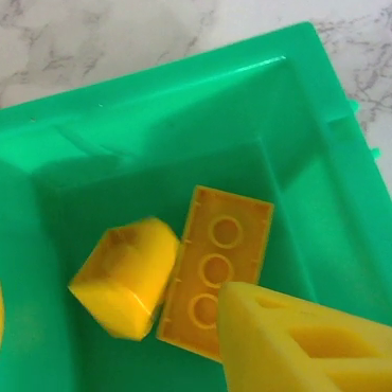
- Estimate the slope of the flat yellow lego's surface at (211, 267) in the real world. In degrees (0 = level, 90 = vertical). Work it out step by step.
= Normal (right, down, forward): x=-0.01, y=-0.18, z=-0.98
Up: x=-0.03, y=-0.18, z=-0.98
Result: 1 degree.
